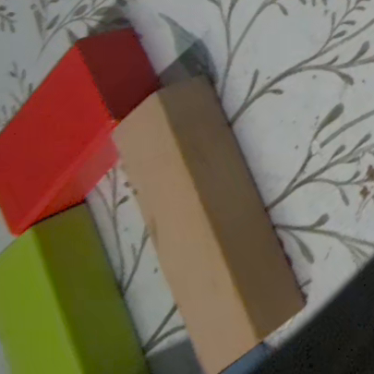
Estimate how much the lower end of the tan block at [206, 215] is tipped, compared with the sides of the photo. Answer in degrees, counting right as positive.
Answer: 22
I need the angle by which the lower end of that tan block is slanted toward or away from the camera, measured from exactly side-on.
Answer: toward by 7°
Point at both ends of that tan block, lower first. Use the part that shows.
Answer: [257, 344] and [156, 92]
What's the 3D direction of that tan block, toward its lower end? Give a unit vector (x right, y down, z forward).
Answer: [0.43, 0.89, -0.15]
